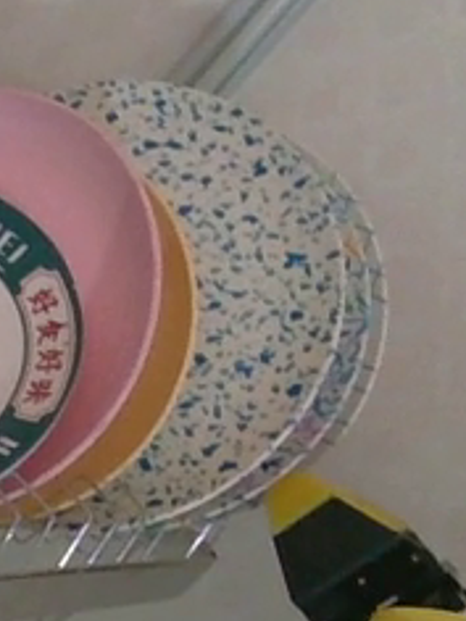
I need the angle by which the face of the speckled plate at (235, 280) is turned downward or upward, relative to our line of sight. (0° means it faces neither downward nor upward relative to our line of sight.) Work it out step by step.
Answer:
Normal (right, down, forward): [-0.13, -0.35, -0.93]
Result: Up by 22 deg.
